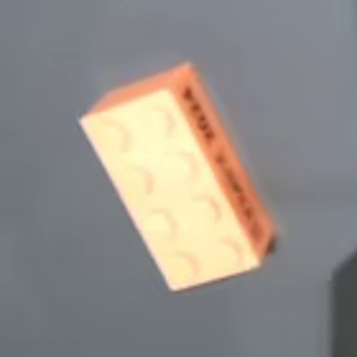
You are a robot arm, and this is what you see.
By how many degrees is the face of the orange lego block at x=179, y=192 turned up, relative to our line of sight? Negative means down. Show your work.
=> Normal (right, down, forward): [-0.36, 0.46, -0.82]
Result: -30
